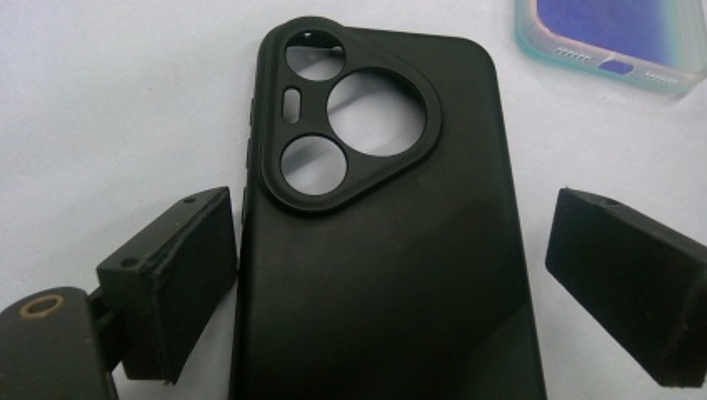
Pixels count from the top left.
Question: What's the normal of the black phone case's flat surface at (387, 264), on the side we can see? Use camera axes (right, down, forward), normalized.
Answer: x=0.08, y=-0.24, z=-0.97

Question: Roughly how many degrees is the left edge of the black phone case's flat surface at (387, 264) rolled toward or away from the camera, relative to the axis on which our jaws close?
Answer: 4° toward the camera

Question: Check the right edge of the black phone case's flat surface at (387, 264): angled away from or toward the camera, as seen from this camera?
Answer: away from the camera

